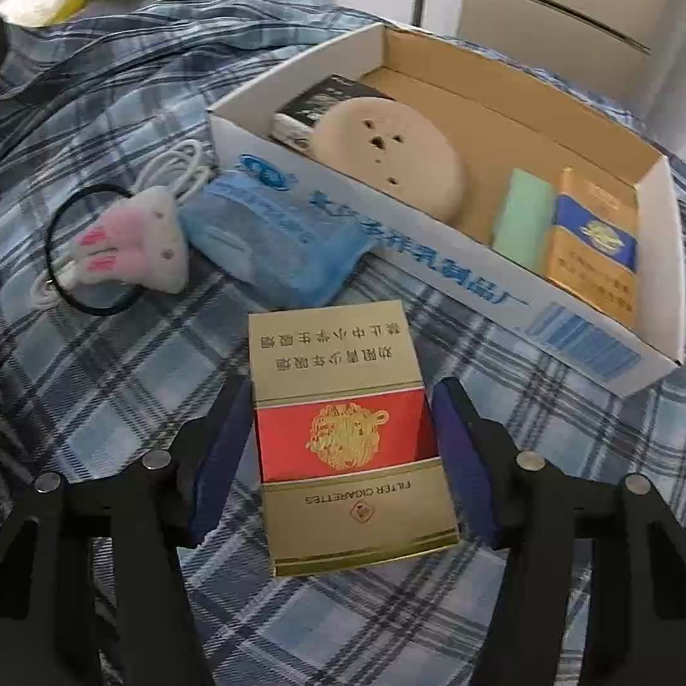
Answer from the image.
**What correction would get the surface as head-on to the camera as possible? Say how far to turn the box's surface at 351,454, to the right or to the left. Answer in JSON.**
{"turn": "left", "degrees": 5}

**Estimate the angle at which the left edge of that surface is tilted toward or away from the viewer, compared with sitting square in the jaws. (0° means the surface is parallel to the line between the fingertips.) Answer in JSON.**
{"direction": "toward", "degrees": 3}

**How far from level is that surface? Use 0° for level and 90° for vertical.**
2 deg.

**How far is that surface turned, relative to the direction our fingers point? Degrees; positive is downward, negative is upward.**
-45

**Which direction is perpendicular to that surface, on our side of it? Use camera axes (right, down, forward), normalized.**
(0.07, -0.37, -0.93)

